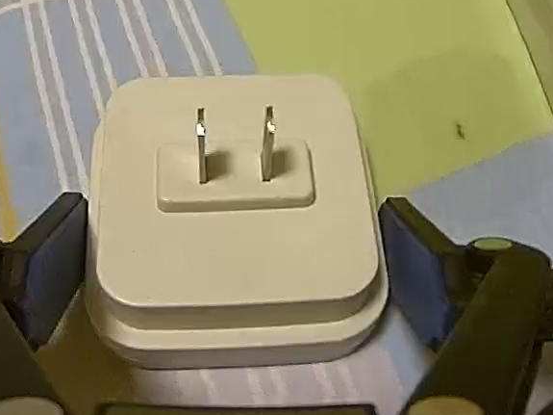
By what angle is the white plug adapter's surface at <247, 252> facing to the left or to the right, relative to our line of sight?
2° to the right.

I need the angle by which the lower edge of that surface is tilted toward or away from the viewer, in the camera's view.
24° toward the viewer.

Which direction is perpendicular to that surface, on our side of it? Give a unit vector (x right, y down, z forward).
(0.07, -0.46, -0.89)

